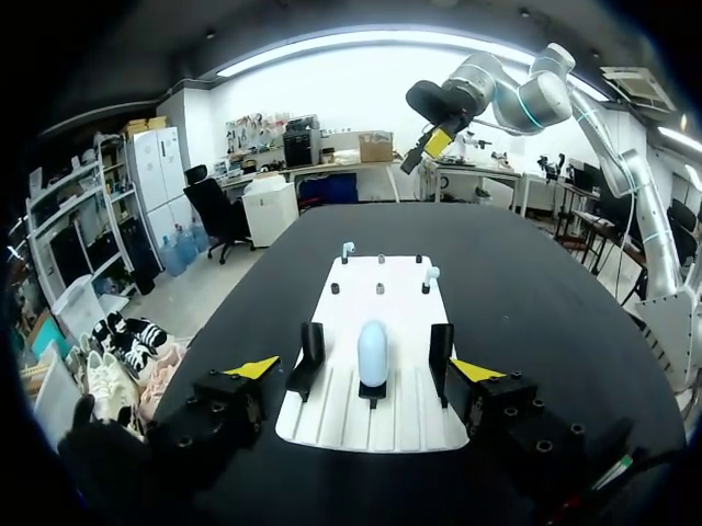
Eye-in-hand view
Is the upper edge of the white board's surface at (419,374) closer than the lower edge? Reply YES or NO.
NO
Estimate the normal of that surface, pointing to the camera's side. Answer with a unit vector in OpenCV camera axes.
(-0.10, -0.87, -0.49)
